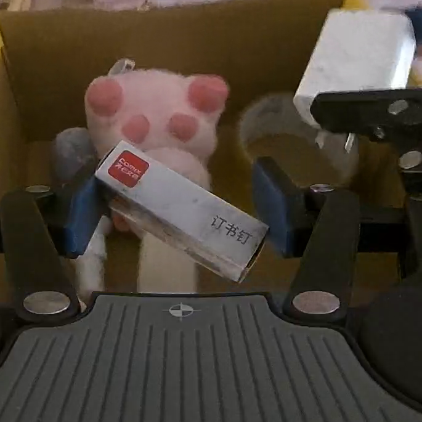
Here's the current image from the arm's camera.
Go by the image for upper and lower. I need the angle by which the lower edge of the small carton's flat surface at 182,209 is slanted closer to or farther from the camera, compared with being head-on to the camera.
17 deg closer

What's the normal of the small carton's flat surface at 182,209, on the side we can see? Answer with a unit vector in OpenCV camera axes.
x=0.09, y=-0.28, z=-0.95

